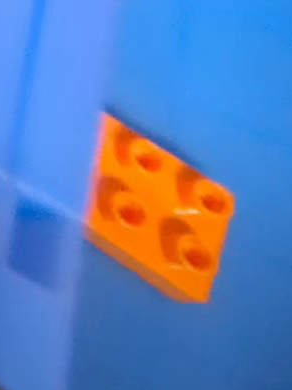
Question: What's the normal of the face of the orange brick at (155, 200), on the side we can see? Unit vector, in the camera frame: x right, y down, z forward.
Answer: x=0.57, y=-0.03, z=-0.82

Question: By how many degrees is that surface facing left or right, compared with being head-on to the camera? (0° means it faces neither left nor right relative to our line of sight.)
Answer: right by 35 degrees

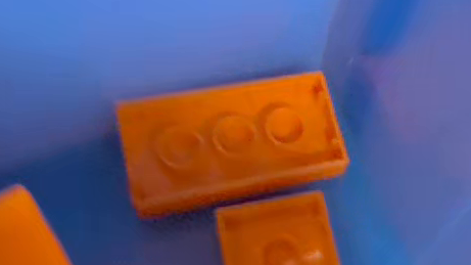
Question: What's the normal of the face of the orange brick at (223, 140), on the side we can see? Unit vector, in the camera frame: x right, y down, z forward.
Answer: x=0.08, y=-0.35, z=-0.93

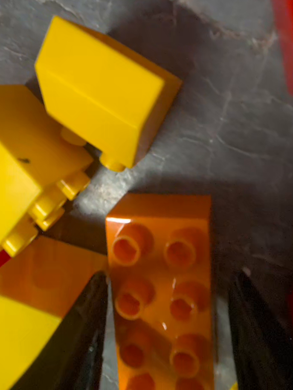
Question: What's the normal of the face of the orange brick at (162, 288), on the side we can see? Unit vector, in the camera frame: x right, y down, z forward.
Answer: x=-0.21, y=0.31, z=-0.93

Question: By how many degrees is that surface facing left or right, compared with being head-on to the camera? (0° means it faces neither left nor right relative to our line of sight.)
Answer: left by 11 degrees

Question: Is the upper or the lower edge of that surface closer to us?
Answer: upper

